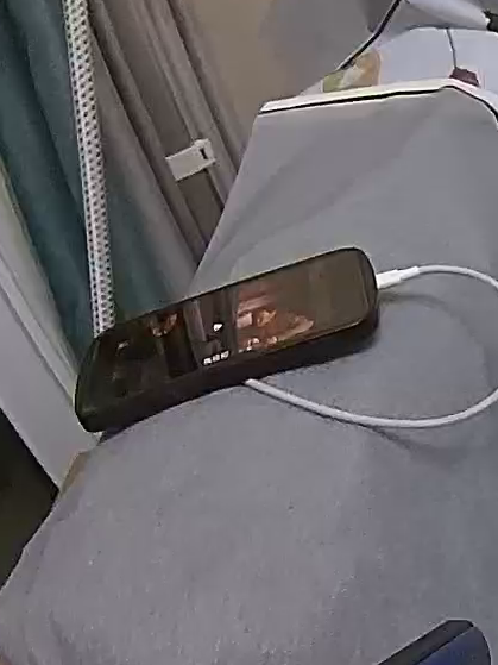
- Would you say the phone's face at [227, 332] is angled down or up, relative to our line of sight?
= up
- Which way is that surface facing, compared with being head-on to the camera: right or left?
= left
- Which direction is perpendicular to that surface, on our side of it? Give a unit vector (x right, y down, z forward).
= x=-0.33, y=-0.78, z=-0.52
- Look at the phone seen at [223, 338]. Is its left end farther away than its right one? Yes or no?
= yes
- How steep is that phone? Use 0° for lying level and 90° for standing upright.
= 8 degrees
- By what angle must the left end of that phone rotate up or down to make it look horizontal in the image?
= turn it 20 degrees up
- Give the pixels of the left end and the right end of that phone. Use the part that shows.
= [72, 396] and [378, 286]
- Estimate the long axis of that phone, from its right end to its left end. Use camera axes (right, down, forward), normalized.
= x=-0.94, y=0.30, z=0.15
